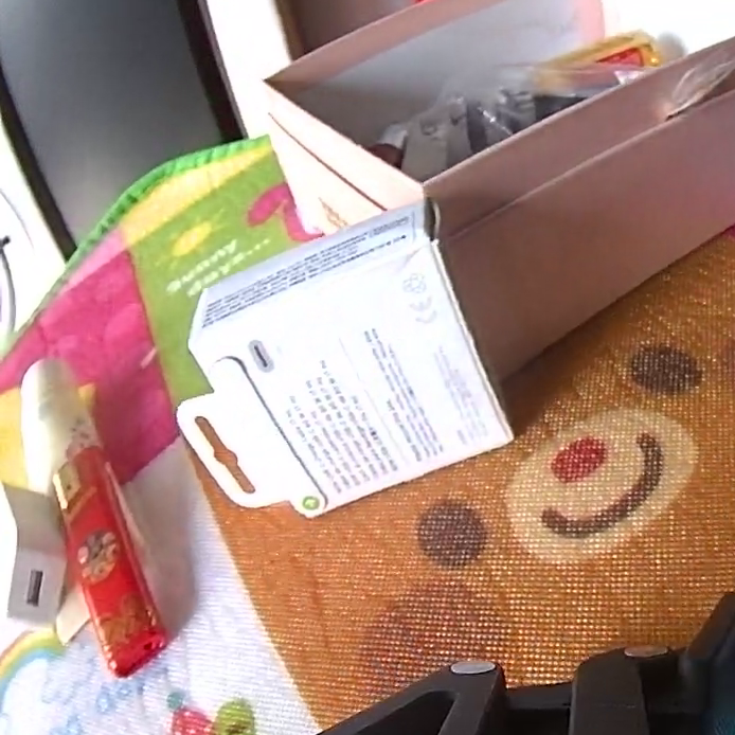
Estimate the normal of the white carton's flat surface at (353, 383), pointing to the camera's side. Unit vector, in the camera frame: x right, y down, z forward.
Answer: x=0.07, y=0.58, z=-0.81
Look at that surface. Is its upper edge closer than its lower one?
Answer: yes
